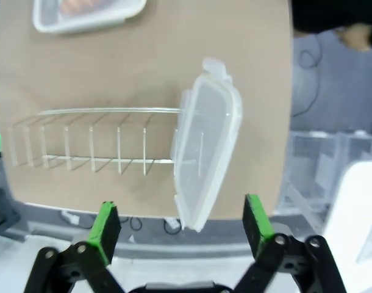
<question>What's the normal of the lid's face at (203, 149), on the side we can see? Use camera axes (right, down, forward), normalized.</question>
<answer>(-0.96, -0.11, -0.25)</answer>
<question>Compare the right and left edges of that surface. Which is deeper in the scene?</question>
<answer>Left.</answer>
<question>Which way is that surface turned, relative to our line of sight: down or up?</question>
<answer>Up.</answer>
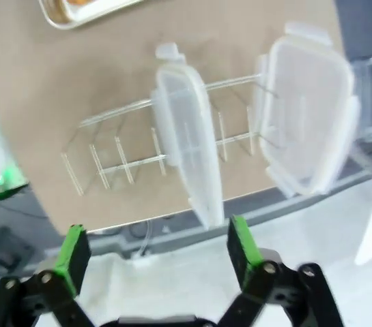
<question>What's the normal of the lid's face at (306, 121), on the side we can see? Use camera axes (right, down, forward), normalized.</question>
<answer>(-0.96, 0.17, -0.22)</answer>
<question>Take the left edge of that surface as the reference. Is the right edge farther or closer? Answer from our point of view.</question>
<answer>Closer.</answer>
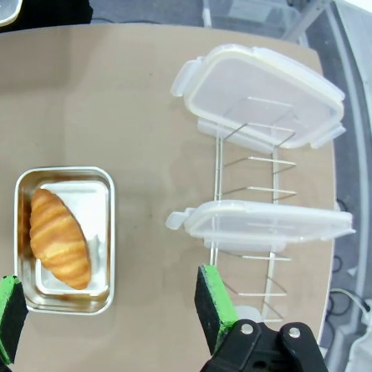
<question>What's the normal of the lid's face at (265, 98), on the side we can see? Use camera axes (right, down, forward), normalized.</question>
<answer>(-0.15, 0.94, -0.29)</answer>
